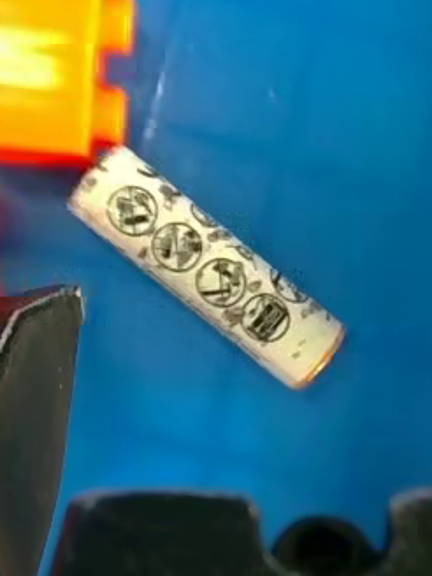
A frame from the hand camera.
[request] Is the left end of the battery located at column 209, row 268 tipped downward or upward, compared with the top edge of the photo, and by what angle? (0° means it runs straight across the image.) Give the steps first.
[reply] Ends: left column 87, row 171; right column 328, row 363
Result: Up by 39°
